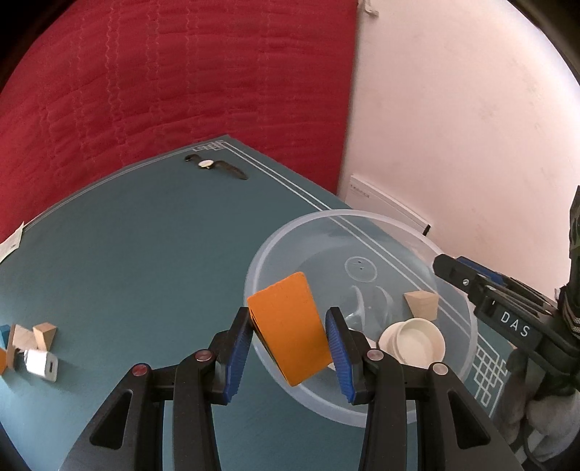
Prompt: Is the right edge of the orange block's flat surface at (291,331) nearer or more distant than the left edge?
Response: More distant

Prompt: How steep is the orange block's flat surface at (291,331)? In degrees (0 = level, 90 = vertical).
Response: 49 degrees

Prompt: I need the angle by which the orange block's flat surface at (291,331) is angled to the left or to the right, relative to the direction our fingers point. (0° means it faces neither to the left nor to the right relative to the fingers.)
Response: To the right by 21 degrees

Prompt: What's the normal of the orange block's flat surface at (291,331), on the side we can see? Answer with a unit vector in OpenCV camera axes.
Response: x=0.35, y=-0.01, z=-0.94

